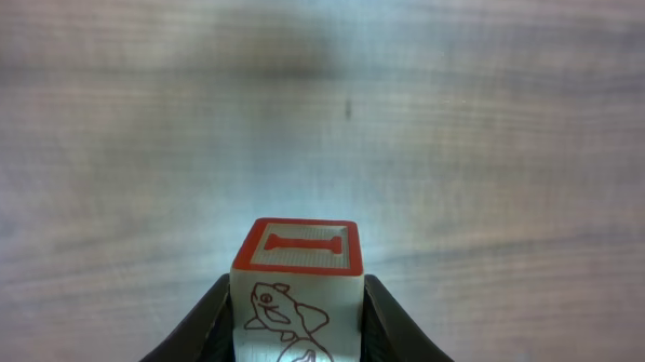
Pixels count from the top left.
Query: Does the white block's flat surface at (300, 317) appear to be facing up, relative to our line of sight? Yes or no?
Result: no
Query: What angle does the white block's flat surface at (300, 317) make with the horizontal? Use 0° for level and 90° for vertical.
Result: 8 deg
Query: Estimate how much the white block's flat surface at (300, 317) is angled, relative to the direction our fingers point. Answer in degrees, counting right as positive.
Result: -4
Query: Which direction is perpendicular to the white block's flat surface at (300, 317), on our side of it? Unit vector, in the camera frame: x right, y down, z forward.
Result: (0.00, 0.26, -0.97)
